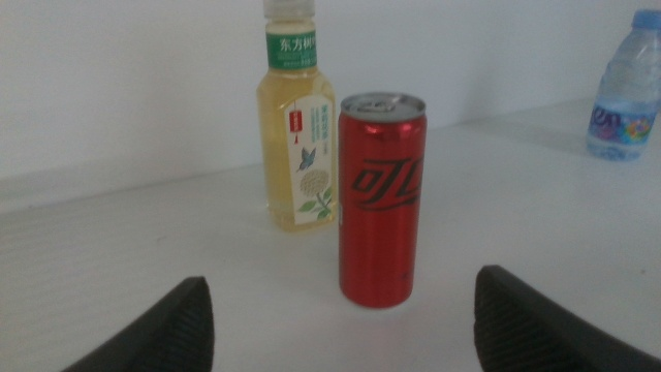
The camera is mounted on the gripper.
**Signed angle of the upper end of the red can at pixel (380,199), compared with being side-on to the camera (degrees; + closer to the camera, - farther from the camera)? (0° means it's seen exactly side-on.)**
32

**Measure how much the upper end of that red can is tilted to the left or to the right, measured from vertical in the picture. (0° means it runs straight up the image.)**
1 deg to the right

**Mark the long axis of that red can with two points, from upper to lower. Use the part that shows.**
(382,93) and (378,307)

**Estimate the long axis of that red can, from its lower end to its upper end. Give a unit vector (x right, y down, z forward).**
x=-0.03, y=-0.88, z=-0.48

